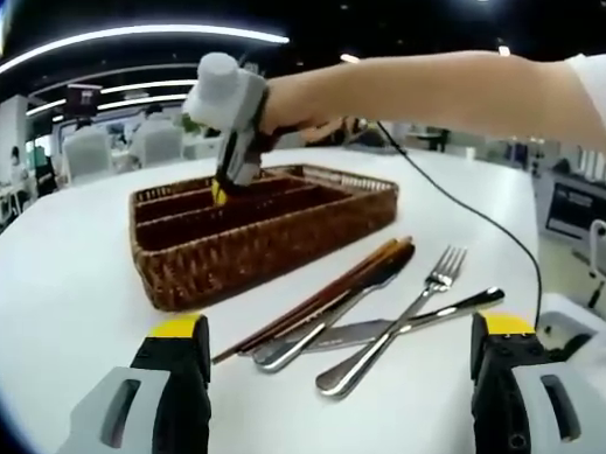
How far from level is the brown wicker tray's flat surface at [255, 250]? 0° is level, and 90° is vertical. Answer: 86 deg
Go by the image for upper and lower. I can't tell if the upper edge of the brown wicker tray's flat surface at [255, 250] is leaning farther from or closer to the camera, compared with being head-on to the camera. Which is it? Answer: Closer
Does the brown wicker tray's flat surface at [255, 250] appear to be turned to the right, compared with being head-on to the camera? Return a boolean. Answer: True
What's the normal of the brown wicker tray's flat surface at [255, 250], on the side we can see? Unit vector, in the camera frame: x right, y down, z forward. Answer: x=0.62, y=0.23, z=-0.75
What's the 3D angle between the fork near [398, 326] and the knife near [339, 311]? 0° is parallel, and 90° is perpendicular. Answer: 3 deg
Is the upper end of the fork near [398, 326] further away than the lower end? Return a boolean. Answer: True
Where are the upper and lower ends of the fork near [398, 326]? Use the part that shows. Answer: [463, 247] and [322, 394]
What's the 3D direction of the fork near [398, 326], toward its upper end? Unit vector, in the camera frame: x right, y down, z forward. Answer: x=0.76, y=-0.26, z=0.59
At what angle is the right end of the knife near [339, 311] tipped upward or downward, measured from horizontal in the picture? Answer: Up by 37 deg
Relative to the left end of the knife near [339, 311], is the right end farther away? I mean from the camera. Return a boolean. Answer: True
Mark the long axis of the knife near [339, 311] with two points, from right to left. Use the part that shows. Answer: [414, 247] and [258, 366]
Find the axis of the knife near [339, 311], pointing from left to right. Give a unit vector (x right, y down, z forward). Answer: x=0.73, y=-0.28, z=0.62
